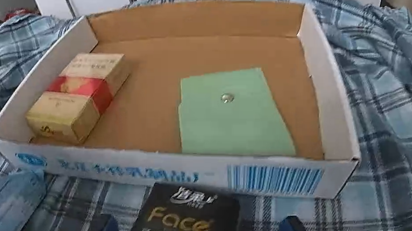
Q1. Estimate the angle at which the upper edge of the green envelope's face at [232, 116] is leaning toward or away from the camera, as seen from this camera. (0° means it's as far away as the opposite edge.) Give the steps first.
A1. Normal (right, down, forward): (-0.09, -0.74, -0.67)
Result: 47° away from the camera.

